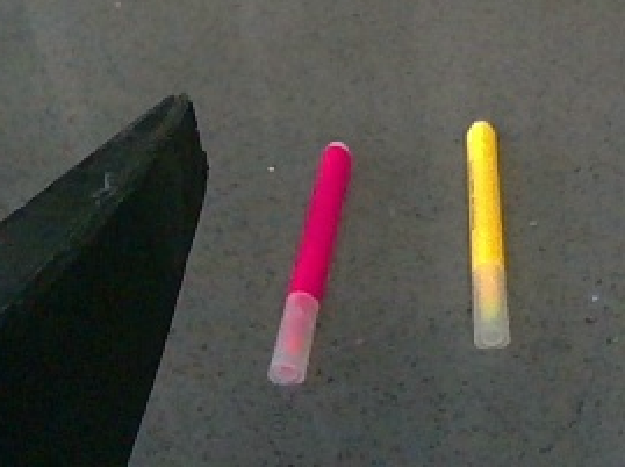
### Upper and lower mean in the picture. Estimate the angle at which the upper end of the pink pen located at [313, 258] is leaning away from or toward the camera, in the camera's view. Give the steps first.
Ends: upper [341, 142]; lower [283, 385]
Axis, lower to upper (right, down, forward): (0.17, -0.75, 0.63)
Result: 39° away

